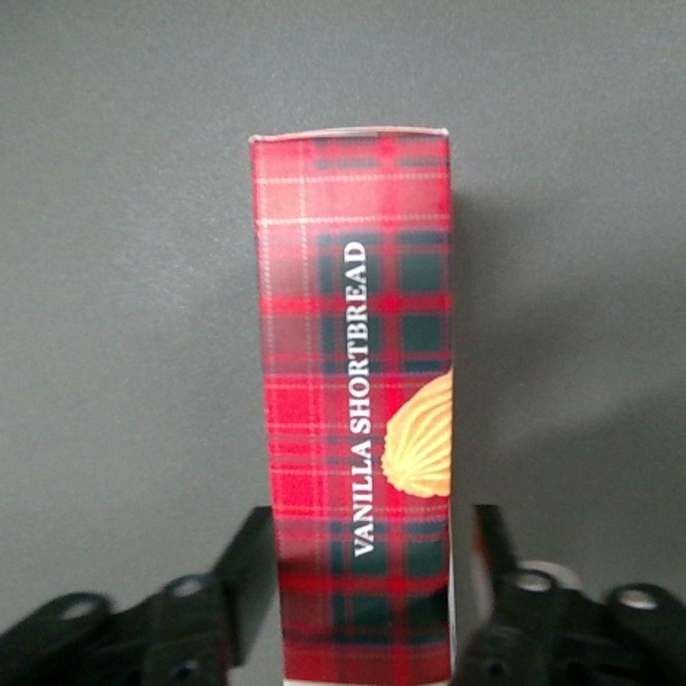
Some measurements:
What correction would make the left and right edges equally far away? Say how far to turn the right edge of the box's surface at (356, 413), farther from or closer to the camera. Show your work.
Normal (right, down, forward): (-0.15, 0.14, -0.98)
Result: turn it 7° farther from the camera
